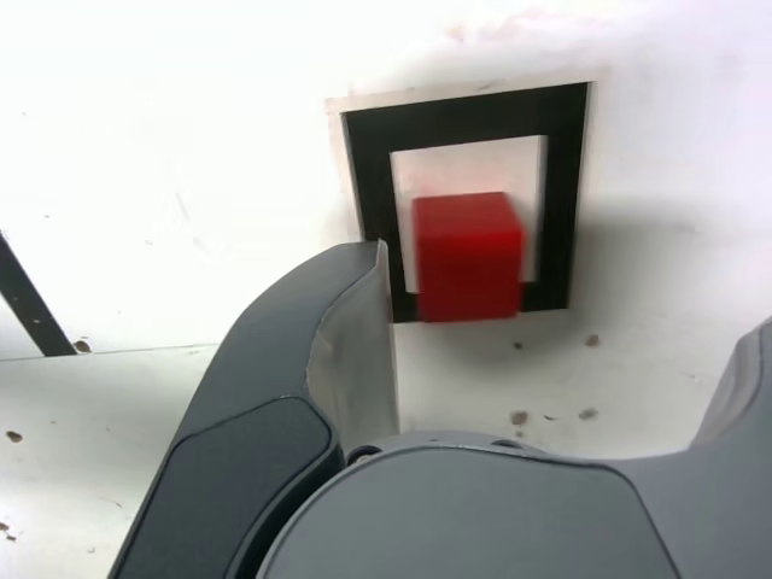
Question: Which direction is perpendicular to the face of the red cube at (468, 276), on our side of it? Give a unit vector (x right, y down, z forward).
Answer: x=-0.02, y=0.52, z=-0.85

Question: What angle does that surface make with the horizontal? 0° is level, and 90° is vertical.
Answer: 1 deg

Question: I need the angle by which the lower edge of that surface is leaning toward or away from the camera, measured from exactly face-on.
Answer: Away from the camera by 30 deg

